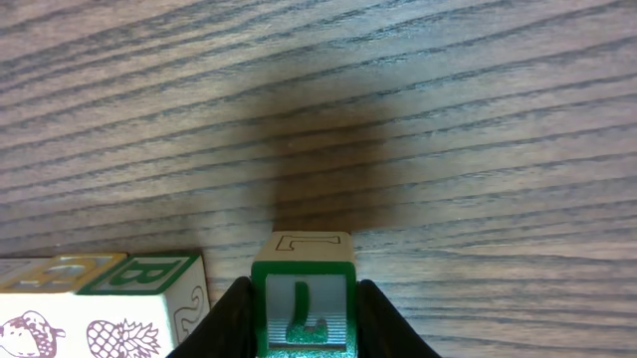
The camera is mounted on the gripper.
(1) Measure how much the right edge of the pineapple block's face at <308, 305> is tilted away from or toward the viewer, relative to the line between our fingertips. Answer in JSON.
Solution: {"direction": "none", "degrees": 0}
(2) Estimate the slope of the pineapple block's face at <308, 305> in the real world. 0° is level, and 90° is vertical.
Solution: 14 degrees.
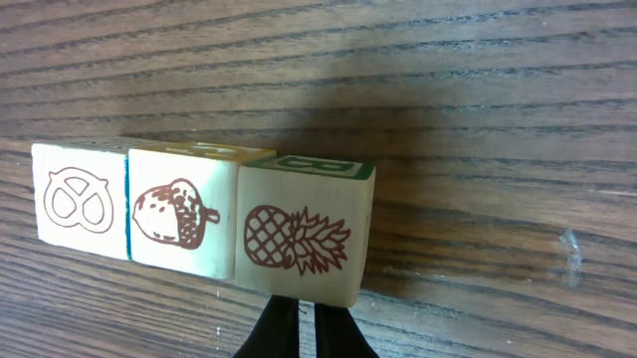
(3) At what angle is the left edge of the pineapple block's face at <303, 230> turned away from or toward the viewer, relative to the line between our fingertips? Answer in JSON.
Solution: {"direction": "away", "degrees": 12}
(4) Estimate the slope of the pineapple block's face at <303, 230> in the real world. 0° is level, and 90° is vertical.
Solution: 1 degree.
